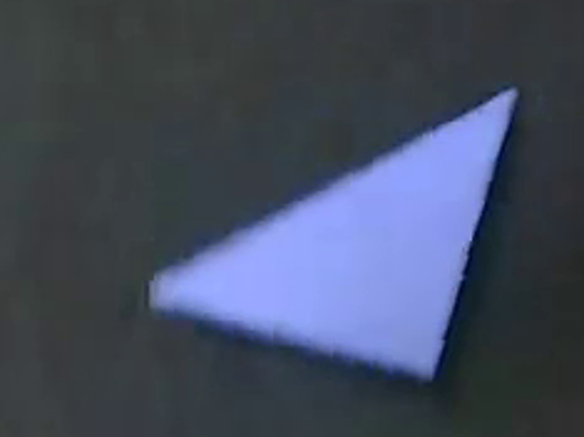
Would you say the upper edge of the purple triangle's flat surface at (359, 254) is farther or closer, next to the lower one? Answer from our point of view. farther
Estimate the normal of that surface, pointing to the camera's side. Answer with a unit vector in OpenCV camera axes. x=-0.04, y=-0.18, z=-0.98
